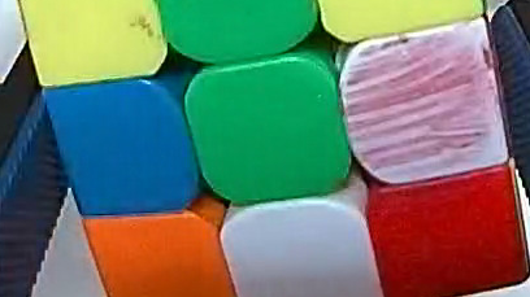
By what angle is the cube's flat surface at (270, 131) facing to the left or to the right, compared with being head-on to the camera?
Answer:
To the left by 7°.
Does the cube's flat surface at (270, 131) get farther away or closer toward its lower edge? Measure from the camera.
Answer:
Farther away.
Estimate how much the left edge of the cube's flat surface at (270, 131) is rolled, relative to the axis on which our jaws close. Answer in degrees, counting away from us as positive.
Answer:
5
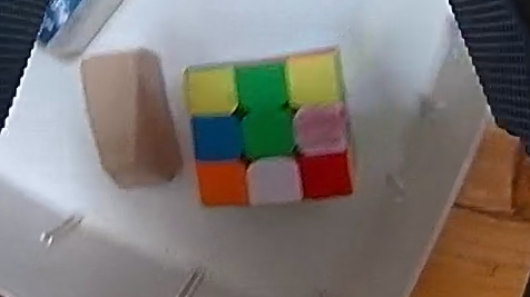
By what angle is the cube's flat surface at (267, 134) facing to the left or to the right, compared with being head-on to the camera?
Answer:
To the left by 7°.
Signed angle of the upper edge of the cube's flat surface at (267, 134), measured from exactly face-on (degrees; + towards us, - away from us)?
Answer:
9
